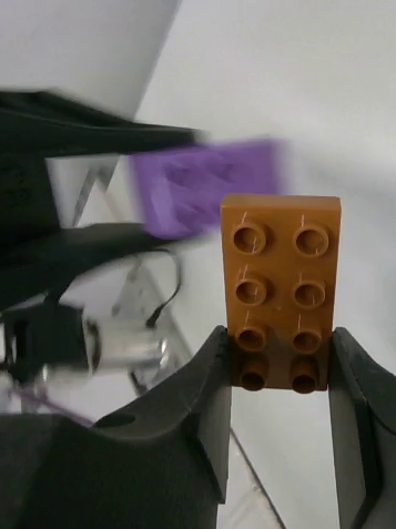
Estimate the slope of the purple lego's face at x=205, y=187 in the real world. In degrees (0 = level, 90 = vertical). 54°.
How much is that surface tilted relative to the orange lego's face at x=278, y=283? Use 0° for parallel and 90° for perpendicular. 17°.
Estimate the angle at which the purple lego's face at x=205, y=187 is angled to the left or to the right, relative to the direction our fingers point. Right by 9°.
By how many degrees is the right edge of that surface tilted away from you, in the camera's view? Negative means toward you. -2
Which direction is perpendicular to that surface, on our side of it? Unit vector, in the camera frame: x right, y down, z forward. x=-0.05, y=0.25, z=-0.97
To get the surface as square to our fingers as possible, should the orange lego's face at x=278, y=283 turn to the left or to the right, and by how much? Turn it right by 3°.
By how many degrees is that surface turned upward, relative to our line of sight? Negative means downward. -31
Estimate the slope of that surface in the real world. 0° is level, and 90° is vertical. 51°.
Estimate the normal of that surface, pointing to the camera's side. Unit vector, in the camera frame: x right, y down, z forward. x=-0.21, y=0.47, z=-0.86
